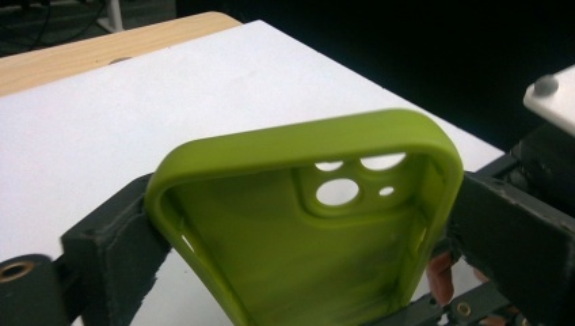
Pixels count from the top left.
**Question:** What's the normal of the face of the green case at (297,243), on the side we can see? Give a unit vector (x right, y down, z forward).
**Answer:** [0.13, 0.58, -0.80]

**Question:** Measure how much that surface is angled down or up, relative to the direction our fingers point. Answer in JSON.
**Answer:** {"direction": "down", "degrees": 17}

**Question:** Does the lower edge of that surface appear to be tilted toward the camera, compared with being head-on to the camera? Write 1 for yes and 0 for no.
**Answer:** 0

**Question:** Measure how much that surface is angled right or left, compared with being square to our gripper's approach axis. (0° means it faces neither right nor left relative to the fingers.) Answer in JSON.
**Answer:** {"direction": "right", "degrees": 8}

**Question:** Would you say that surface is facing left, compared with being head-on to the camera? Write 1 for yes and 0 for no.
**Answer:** 0

